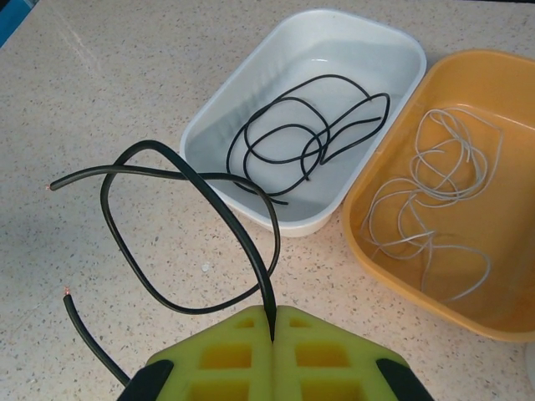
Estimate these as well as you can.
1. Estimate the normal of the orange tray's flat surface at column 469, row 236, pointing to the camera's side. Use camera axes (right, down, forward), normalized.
x=-0.14, y=-0.41, z=-0.90
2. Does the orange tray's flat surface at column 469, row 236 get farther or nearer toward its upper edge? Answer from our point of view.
farther
